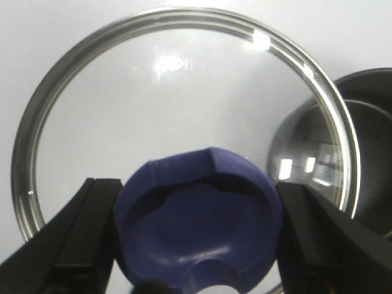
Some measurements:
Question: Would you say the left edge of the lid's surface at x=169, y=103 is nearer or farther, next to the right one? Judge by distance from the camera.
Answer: Farther

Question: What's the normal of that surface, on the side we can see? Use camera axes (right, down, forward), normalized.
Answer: x=-0.07, y=-0.01, z=-1.00

